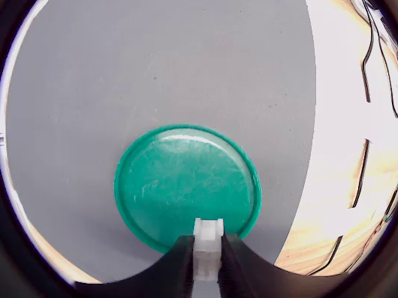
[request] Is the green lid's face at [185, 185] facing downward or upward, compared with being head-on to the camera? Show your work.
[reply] Normal (right, down, forward): [-0.04, 0.11, -0.99]
Result: down
